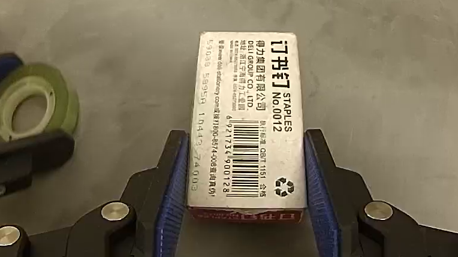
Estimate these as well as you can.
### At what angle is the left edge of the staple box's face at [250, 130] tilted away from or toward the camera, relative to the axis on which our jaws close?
away from the camera by 3°

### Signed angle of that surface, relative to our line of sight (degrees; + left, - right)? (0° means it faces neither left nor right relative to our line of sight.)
2

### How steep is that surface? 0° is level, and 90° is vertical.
2°

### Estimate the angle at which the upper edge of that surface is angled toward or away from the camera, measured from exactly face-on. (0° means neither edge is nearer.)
away from the camera by 23°

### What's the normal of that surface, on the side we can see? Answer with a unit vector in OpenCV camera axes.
(-0.08, -0.39, -0.92)

